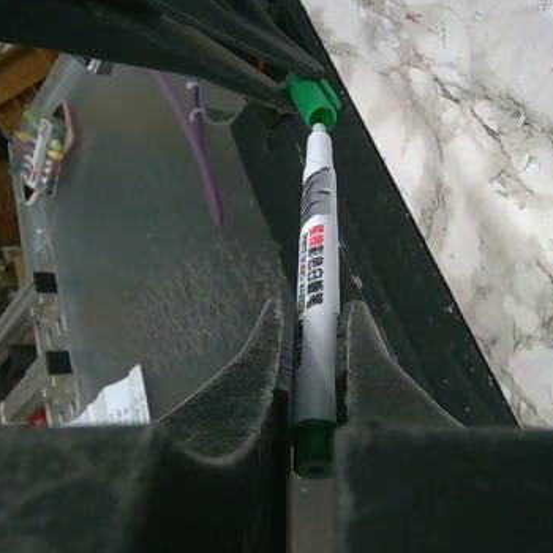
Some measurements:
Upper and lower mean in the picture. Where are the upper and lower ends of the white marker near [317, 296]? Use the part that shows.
[319, 124] and [314, 477]
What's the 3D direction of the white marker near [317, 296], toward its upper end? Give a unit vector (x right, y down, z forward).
(0.06, -0.62, 0.78)
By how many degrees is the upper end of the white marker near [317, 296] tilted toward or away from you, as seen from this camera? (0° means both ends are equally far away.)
55 deg away
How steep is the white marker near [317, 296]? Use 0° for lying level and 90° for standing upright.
31 deg
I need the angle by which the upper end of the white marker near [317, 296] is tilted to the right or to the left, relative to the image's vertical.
1 deg right
